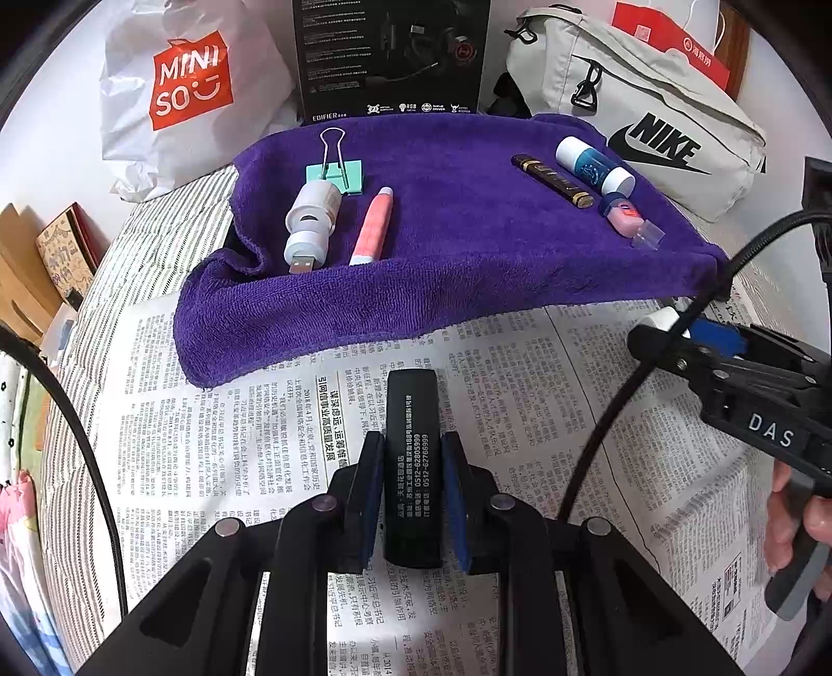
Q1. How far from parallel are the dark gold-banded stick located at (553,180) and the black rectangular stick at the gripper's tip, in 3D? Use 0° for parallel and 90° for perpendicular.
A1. 32°

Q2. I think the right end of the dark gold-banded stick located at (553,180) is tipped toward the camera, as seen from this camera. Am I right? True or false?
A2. true

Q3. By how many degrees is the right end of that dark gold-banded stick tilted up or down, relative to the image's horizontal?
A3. 33° down

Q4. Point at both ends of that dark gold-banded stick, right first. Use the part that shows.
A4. (591,207) and (512,155)

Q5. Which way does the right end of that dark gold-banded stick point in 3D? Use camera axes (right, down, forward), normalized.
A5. (0.56, 0.70, -0.44)

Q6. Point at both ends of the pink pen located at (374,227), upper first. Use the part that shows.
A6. (387,187) and (362,268)

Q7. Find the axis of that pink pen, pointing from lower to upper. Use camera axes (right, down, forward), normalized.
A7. (0.09, -0.83, 0.54)

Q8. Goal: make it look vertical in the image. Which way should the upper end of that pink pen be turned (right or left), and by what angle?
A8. turn it 17° left

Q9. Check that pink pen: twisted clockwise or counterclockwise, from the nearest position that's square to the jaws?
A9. clockwise

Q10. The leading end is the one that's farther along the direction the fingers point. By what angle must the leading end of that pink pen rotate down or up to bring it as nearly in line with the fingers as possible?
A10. turn it 46° down

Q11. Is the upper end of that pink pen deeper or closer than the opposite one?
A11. deeper

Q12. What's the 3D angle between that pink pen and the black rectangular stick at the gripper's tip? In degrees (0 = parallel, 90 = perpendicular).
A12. 7°

